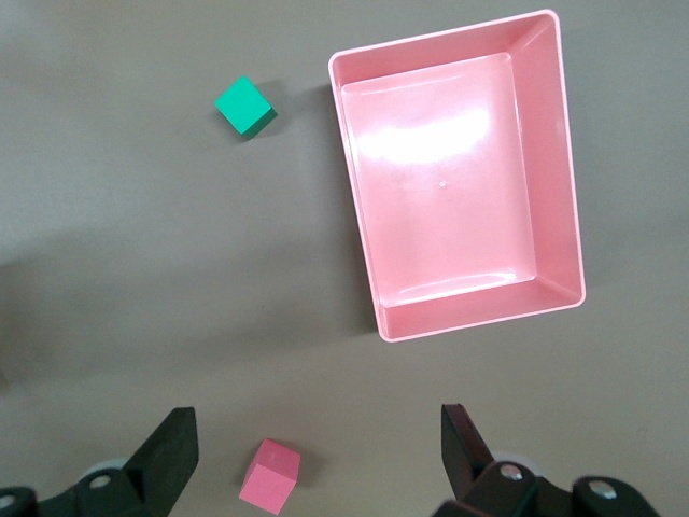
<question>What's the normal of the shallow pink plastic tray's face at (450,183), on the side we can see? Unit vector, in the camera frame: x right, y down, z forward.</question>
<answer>[0.00, 0.18, -0.98]</answer>
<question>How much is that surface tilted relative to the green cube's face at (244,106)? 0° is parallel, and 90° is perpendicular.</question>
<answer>1°.</answer>
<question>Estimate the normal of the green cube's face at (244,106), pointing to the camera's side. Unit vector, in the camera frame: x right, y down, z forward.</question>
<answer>[0.01, 0.17, -0.99]</answer>
